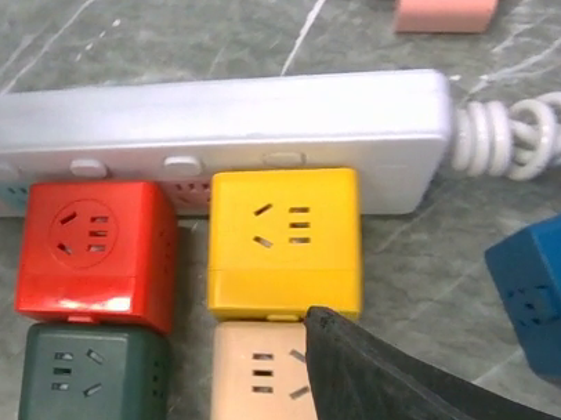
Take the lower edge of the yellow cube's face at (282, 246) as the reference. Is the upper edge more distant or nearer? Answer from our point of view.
More distant
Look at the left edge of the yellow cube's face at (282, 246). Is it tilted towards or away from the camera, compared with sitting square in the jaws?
Away
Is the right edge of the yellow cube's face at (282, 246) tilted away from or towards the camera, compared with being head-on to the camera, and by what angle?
1° towards
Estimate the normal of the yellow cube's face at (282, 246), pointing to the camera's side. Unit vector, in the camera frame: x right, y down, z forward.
(-0.02, -0.24, -0.97)
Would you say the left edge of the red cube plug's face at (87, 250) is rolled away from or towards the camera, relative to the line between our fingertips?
Away
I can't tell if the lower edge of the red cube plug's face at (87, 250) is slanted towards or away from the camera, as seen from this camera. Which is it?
Towards
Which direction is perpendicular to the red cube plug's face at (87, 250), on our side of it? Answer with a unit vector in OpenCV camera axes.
(-0.02, -0.29, -0.96)
